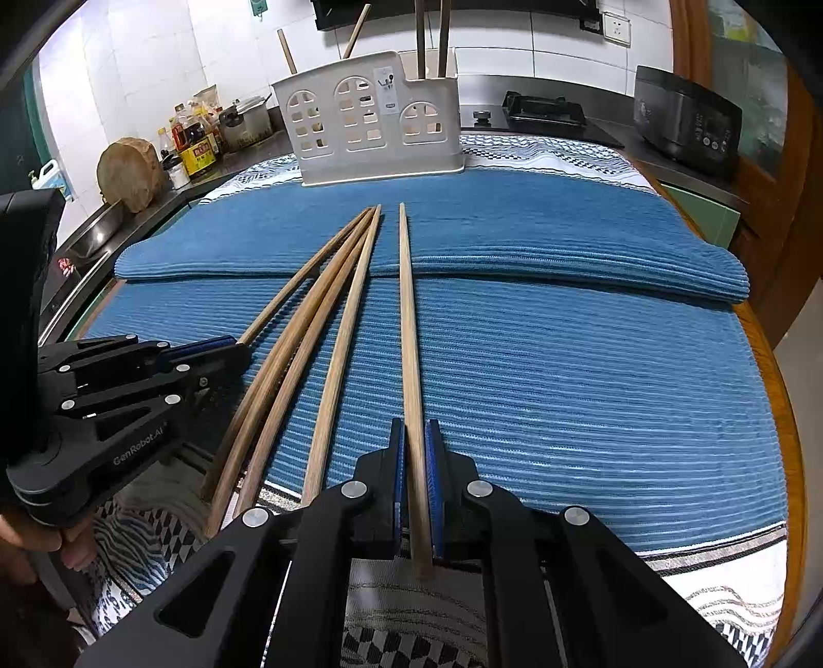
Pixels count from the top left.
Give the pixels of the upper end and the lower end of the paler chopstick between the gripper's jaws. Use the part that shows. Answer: 401,203 and 423,579
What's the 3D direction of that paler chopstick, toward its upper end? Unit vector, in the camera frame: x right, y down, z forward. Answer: [-0.05, -0.77, 0.63]
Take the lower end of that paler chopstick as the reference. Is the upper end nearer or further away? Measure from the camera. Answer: further away
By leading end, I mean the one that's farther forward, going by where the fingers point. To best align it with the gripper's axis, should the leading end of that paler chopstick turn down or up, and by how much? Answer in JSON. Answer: {"turn": "down", "degrees": 39}
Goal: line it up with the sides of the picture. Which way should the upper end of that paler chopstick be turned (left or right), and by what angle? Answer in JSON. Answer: {"turn": "right", "degrees": 3}
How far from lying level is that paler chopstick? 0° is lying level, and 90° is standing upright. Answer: 1 degree
